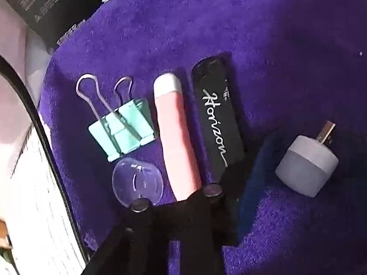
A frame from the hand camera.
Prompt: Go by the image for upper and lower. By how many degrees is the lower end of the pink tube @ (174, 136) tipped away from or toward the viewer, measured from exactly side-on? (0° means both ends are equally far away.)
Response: 19° toward.

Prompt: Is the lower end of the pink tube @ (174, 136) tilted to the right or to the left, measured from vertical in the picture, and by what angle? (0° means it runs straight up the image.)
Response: 10° right.

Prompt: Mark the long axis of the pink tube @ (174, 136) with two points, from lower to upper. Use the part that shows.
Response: (189, 198) and (166, 73)

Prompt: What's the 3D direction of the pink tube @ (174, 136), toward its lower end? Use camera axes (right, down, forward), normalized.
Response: (0.17, 0.94, -0.30)

